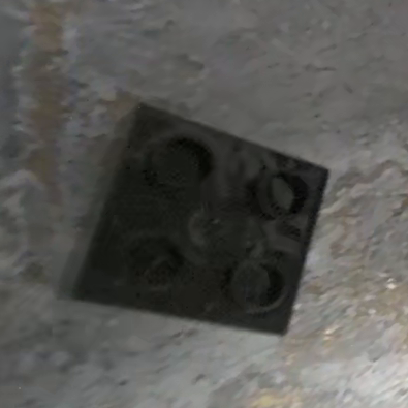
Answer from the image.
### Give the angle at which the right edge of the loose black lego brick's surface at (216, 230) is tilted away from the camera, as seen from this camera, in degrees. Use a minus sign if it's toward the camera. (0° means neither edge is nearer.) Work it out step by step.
Normal (right, down, forward): x=0.14, y=-0.06, z=-0.99
Result: 8

